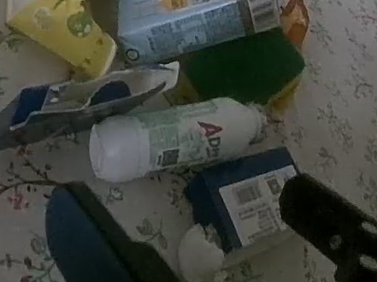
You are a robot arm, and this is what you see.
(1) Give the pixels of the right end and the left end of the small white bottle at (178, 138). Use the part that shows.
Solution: (264, 120) and (90, 154)
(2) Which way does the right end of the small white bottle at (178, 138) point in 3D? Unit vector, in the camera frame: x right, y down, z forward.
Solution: x=0.88, y=-0.14, z=0.45
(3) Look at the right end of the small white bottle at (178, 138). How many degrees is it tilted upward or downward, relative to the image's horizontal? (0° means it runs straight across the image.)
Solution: Upward by 11 deg.
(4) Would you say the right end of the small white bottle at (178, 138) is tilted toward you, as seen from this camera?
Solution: No.
